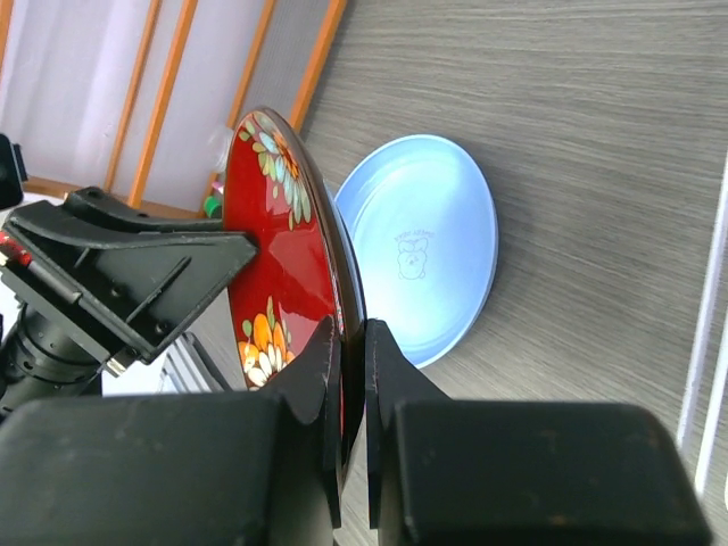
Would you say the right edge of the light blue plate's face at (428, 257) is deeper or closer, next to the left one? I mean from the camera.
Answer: Closer
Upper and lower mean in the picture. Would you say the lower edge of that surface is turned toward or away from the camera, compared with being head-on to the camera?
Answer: Toward the camera
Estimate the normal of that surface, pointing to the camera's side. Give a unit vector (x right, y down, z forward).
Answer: (-0.75, -0.08, -0.66)
